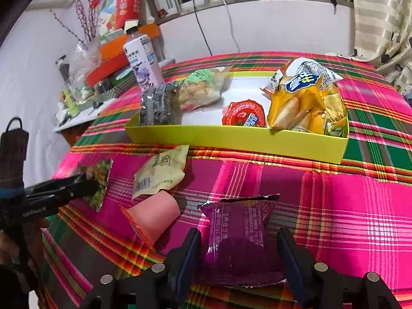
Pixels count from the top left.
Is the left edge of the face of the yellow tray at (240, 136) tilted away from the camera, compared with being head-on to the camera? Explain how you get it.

Normal (right, down, forward): (-0.39, 0.74, -0.55)
Result: Yep

